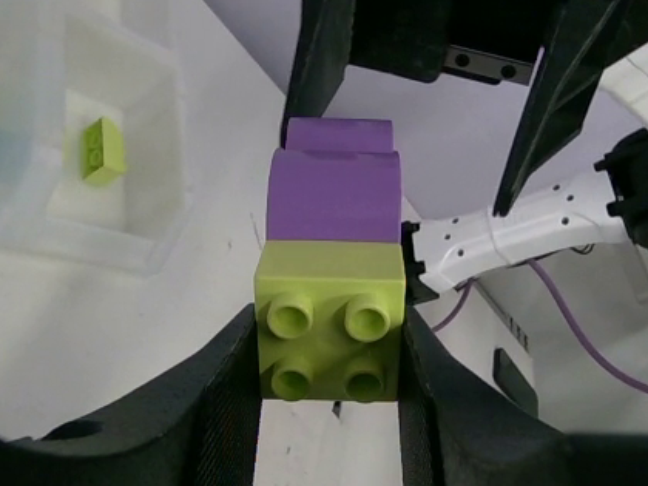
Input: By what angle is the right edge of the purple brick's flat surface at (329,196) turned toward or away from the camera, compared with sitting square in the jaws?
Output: 2 degrees away
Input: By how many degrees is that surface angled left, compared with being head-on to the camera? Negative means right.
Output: 1
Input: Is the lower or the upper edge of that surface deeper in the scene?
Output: upper
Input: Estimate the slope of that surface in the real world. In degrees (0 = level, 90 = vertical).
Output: 52 degrees
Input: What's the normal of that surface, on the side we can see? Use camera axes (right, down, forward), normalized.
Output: x=-0.02, y=-0.27, z=-0.96
